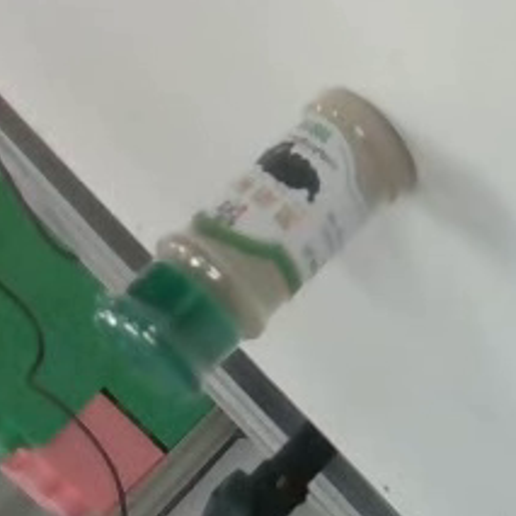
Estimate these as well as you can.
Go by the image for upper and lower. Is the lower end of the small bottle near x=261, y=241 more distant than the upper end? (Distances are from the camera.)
no
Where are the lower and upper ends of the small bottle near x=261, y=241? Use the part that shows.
x=137, y=365 and x=384, y=117
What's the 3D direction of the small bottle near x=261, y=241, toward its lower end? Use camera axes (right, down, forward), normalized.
x=-0.65, y=0.67, z=-0.35
